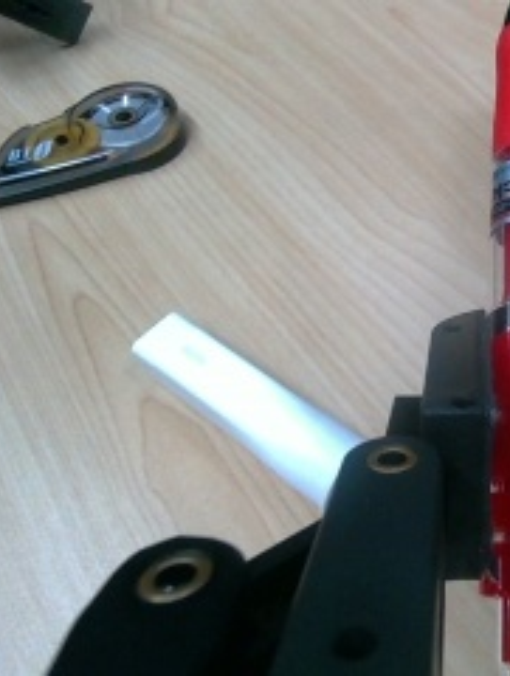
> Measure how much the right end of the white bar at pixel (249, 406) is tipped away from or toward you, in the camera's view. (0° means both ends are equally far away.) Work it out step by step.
Ends: right (340, 481); left (152, 326)
Axis, left to right (right, down, forward): (0.63, 0.51, -0.58)
Result: 33° toward me
